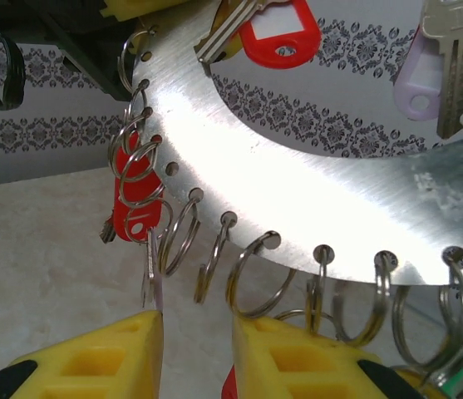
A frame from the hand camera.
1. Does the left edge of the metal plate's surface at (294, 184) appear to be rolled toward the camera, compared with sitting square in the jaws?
no
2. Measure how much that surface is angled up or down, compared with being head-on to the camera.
up by 19 deg
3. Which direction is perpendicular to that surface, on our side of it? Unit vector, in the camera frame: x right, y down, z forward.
[-0.29, -0.29, -0.91]
